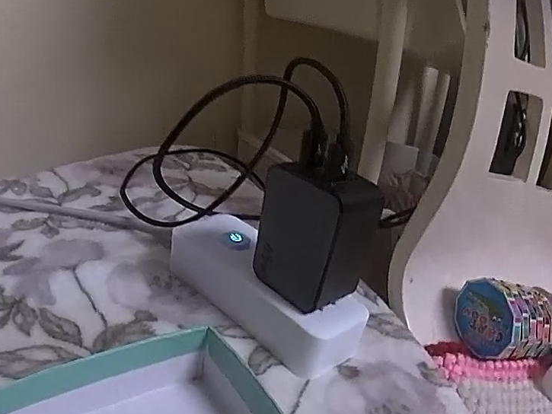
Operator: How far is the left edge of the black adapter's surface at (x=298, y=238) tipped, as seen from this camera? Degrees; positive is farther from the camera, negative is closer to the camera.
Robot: 39
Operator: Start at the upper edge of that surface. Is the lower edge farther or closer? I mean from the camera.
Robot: farther
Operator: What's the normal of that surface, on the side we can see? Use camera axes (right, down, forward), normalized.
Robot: (-0.63, 0.22, -0.74)
